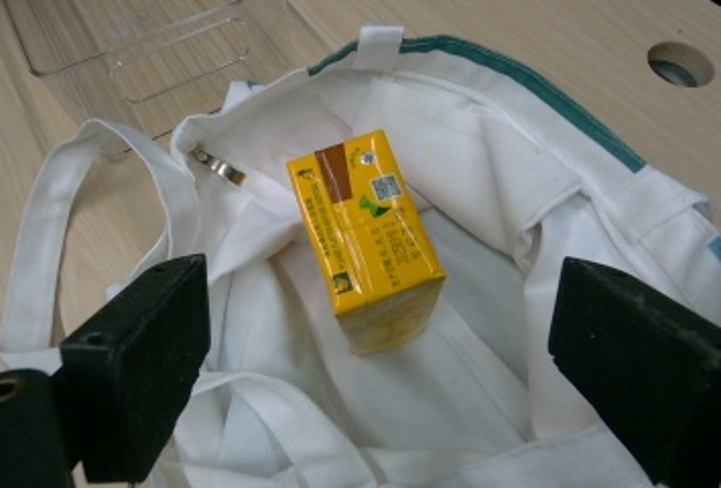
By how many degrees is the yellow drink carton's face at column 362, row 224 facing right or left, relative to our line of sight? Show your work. Normal (right, down, forward): (-0.07, -0.35, -0.93)
Result: Left by 4 degrees.
